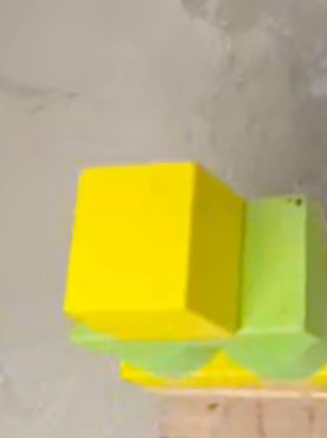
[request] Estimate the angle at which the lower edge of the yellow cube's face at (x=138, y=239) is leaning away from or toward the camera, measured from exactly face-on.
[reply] toward the camera by 16 degrees
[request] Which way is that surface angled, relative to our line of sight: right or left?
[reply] left
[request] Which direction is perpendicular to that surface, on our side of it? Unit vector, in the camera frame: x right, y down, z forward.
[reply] x=-0.42, y=-0.26, z=-0.87
